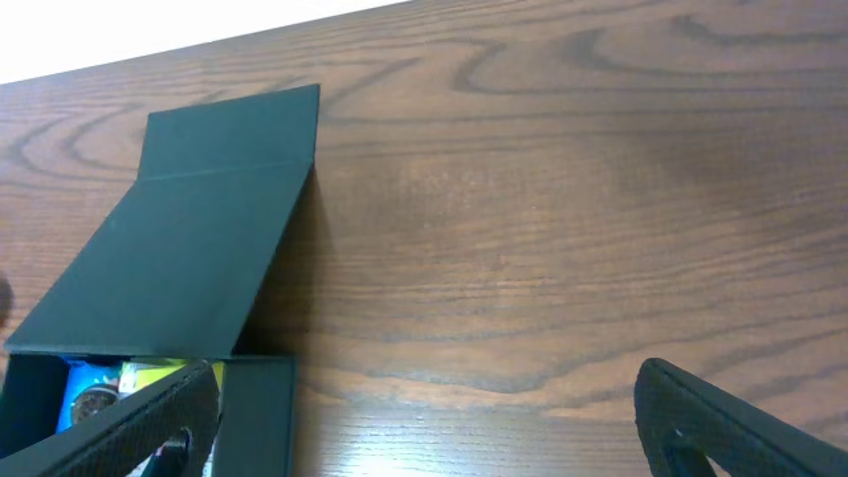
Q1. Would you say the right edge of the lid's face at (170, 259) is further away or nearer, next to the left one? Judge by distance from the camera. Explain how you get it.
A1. Normal (right, down, forward): (-0.23, -0.63, -0.74)
Result: Nearer.

